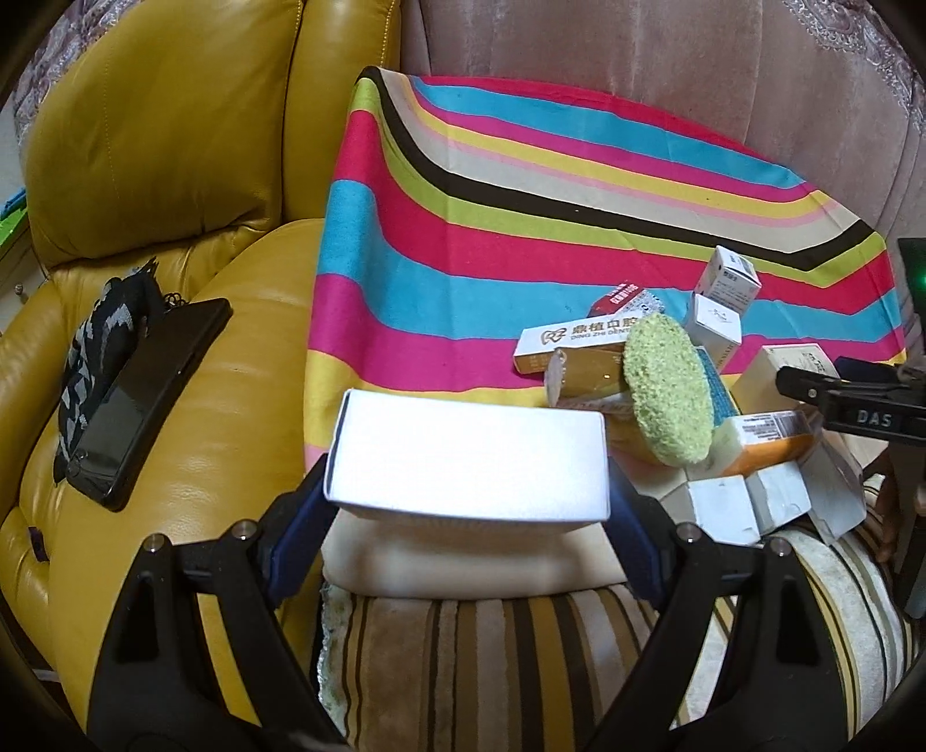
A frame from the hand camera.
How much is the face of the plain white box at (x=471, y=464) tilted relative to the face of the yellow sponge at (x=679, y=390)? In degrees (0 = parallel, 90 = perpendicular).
29 degrees
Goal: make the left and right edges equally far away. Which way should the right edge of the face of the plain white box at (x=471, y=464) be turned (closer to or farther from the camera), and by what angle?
turn it closer to the camera by 4 degrees
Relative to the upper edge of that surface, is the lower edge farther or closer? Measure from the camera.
closer
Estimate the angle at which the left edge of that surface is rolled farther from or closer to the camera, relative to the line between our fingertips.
closer by 2 degrees
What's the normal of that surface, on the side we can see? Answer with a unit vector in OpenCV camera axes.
[0.04, -0.49, -0.87]
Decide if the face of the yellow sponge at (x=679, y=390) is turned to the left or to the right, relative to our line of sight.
right
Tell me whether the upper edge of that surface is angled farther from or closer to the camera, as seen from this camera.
farther
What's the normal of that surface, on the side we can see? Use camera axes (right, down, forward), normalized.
[0.51, -0.32, -0.80]
